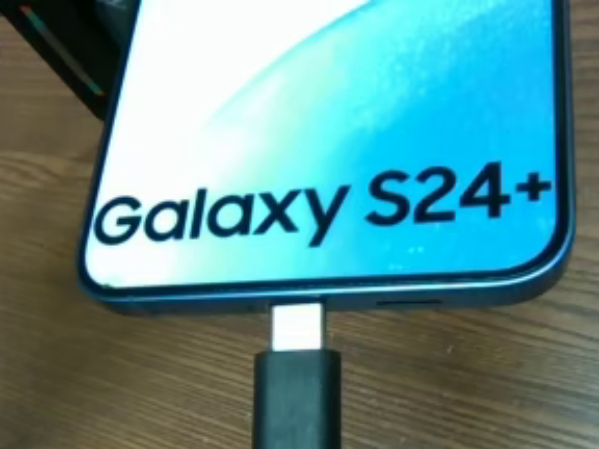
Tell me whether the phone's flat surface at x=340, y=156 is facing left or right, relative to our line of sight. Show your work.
Normal (right, down, forward): x=-0.28, y=-0.46, z=-0.84
Result: left

